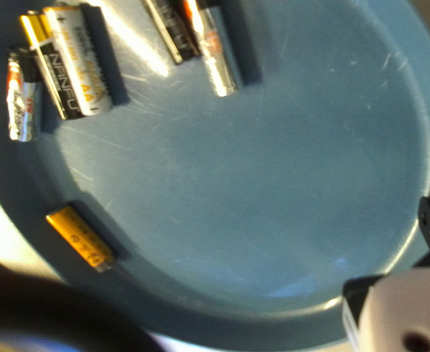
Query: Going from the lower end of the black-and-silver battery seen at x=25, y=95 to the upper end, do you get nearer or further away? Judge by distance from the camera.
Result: Nearer.
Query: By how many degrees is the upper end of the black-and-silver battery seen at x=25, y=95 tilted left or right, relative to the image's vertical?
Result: 0 degrees.
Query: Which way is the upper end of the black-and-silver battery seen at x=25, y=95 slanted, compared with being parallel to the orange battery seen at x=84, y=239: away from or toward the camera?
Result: Toward the camera.
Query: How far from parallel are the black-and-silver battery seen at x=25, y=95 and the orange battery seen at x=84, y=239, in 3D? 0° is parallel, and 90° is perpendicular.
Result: 46 degrees.
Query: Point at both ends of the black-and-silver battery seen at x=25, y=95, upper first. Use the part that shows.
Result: x=25, y=47 and x=25, y=141
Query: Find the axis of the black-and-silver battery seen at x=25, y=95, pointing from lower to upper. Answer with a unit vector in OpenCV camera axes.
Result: x=0.22, y=-0.84, z=-0.50
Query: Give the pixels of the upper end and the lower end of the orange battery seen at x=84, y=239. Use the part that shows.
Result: x=57, y=209 and x=109, y=268
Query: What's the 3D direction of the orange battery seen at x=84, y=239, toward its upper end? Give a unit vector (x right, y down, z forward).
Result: x=-0.51, y=-0.82, z=-0.24
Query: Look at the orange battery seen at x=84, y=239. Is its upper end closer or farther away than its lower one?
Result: Closer.
